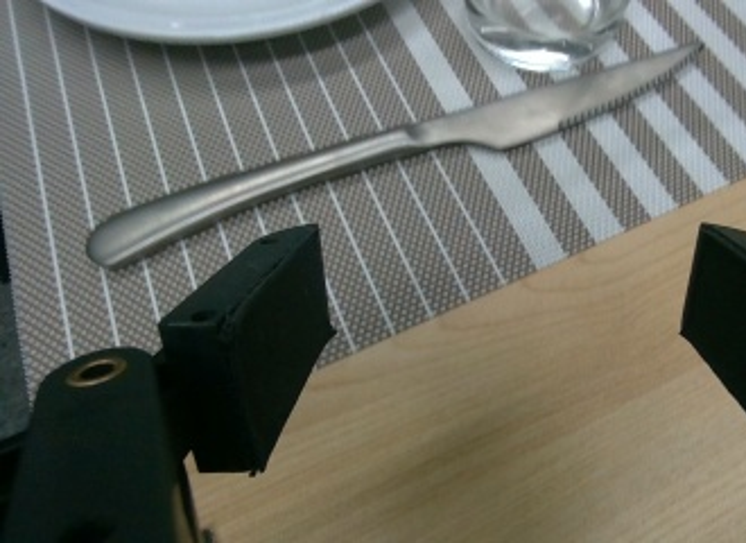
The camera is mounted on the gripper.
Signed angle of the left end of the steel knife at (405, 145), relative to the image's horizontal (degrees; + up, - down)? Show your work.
Ends: left (80, 237); right (702, 63)
Result: -16
